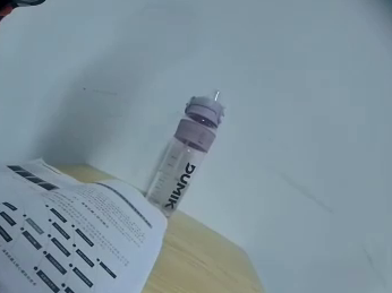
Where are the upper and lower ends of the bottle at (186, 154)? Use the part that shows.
(214, 89) and (157, 212)

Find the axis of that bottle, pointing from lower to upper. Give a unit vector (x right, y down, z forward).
(0.42, -0.90, 0.13)

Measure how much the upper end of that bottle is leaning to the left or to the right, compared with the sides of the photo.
Right by 25 degrees

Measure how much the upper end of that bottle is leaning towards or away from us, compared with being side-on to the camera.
Away by 5 degrees

